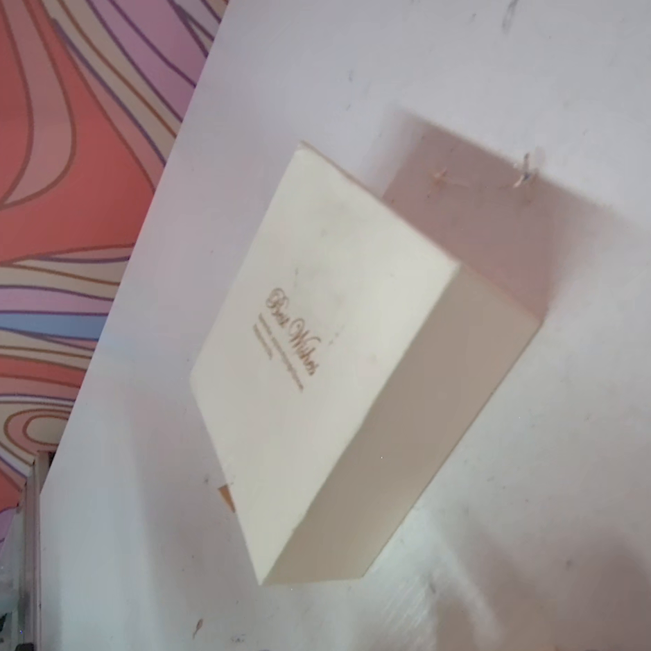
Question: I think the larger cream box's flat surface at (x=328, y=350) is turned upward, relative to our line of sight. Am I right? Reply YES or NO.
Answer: YES

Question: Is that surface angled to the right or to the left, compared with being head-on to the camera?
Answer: Left

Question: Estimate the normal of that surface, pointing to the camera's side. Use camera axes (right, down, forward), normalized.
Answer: x=-0.78, y=-0.28, z=-0.55

